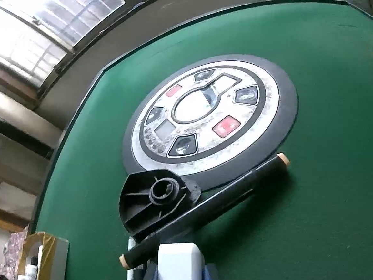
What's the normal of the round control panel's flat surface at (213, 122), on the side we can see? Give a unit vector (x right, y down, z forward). (-0.49, -0.58, -0.65)
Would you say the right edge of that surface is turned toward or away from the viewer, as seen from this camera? Toward the viewer.
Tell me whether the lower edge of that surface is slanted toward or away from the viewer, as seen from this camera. Toward the viewer.
